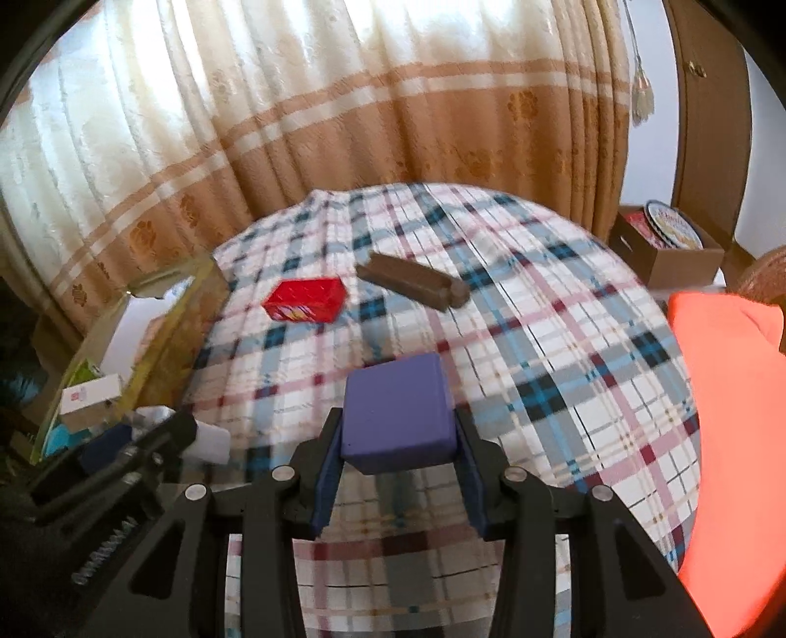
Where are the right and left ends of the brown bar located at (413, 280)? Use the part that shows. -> (468, 301) and (358, 260)
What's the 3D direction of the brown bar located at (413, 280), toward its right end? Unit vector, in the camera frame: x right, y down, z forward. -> x=0.72, y=0.36, z=-0.60
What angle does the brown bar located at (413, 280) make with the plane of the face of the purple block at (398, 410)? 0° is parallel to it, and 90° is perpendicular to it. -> 4 degrees
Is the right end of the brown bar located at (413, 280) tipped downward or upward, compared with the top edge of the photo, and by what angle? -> Downward by 20 degrees
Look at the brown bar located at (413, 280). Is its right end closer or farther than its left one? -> Closer
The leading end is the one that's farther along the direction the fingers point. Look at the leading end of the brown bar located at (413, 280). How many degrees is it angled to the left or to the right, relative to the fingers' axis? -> To the left by 48 degrees
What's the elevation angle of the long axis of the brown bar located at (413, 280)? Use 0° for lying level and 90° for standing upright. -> 3 degrees
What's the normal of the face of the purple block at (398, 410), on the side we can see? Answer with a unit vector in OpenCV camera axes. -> x=-0.29, y=-0.71, z=-0.64
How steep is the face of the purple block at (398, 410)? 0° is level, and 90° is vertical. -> 1 degree
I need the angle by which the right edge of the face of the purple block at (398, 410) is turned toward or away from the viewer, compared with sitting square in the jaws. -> Toward the viewer by 17 degrees
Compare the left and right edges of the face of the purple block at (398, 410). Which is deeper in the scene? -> The left edge
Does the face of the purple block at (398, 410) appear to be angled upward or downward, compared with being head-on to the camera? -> Upward
